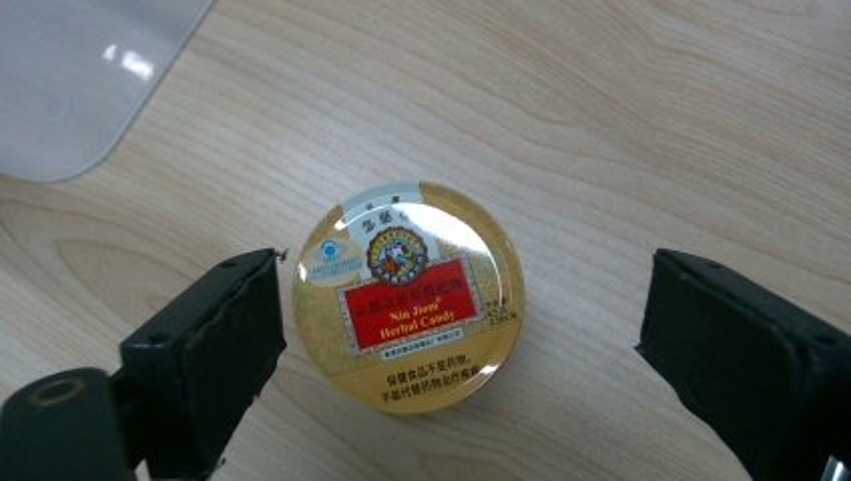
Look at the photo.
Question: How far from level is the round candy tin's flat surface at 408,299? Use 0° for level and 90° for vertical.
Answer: 0 degrees.

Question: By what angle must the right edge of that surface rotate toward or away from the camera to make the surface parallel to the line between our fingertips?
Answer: Turn it toward the camera by 1 degree.

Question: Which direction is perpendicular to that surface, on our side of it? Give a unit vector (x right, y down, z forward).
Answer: (0.02, -0.16, -0.99)

